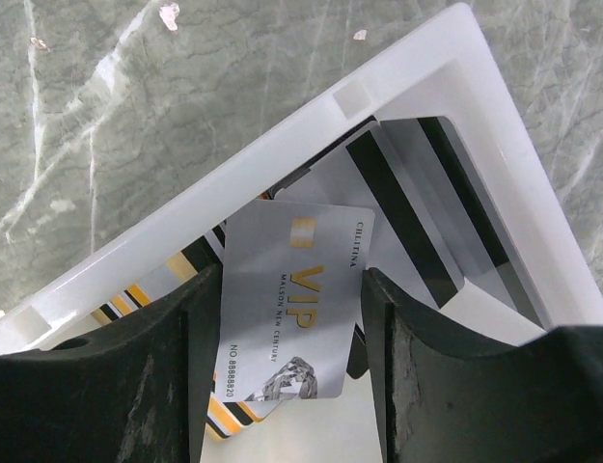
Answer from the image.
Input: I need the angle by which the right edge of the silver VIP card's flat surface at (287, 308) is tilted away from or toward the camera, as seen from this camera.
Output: away from the camera by 6°
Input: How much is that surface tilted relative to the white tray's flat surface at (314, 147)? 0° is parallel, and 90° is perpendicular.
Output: 1°
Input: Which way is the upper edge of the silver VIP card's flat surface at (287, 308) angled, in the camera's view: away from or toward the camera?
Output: toward the camera
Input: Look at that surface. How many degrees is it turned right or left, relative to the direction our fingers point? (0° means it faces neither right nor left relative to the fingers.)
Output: right by 11°
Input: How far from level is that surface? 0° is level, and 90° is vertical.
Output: 3°
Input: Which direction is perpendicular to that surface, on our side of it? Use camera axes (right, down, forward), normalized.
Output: (0.13, 0.26, -0.96)
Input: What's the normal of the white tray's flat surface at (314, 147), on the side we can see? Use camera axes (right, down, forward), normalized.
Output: (0.15, 0.26, -0.95)
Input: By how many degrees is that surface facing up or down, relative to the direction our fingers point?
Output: up by 36°
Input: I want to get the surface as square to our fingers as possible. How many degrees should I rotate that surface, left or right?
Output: turn it left by 12°
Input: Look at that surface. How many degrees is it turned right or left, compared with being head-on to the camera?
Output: right by 10°
